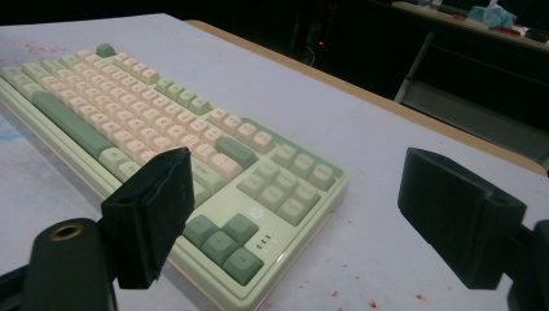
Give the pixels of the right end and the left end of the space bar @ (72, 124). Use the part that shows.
(105, 152) and (34, 93)
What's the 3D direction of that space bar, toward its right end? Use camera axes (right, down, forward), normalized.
[0.80, 0.47, -0.37]
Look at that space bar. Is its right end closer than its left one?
yep
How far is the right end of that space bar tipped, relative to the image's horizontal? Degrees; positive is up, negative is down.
-40
